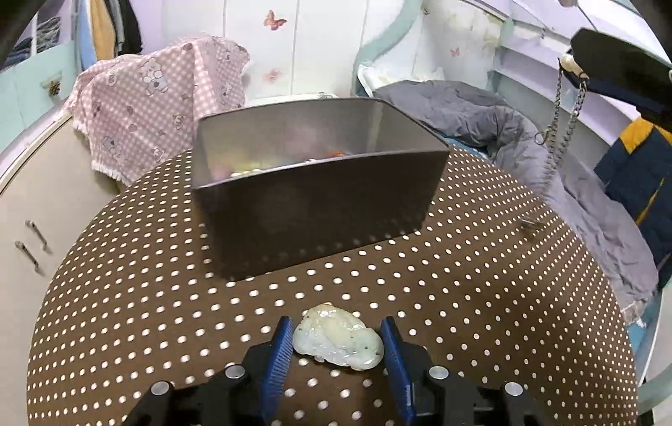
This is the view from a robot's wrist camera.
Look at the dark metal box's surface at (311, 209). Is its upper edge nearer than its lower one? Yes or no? Yes
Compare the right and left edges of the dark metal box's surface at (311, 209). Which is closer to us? Left
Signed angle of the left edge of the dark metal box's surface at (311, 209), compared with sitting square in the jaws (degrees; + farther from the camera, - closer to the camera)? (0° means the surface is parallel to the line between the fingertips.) -23
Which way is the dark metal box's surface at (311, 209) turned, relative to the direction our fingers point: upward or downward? Down
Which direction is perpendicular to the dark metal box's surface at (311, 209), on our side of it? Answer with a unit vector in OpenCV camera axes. (0.39, 0.63, -0.67)
